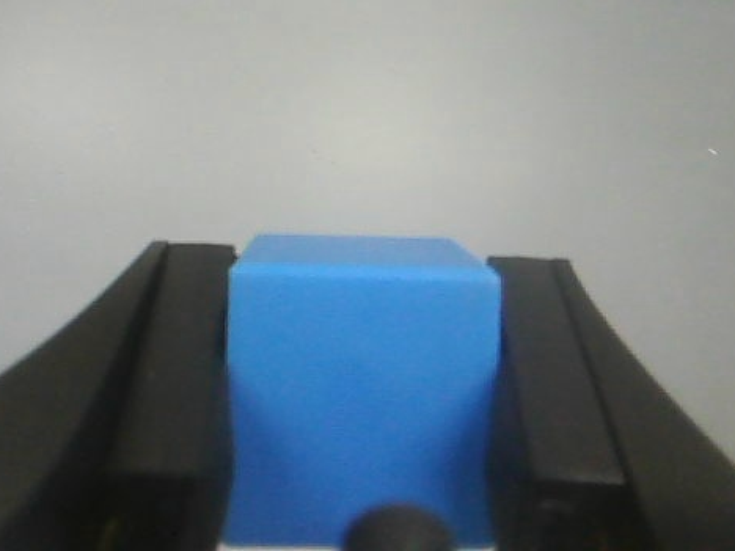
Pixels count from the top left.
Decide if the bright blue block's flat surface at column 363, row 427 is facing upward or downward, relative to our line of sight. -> Down.
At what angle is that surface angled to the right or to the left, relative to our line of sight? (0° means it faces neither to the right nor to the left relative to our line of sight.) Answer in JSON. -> {"direction": "right", "degrees": 1}
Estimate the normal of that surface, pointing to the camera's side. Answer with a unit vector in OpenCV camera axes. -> x=0.02, y=0.29, z=-0.96
